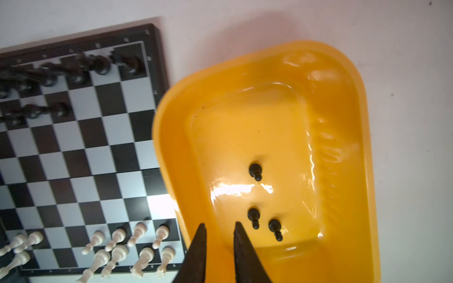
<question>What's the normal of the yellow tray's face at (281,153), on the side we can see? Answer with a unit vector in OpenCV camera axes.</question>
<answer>(-0.01, 0.21, -0.98)</answer>
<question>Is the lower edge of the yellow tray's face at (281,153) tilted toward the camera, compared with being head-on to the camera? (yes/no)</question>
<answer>no</answer>
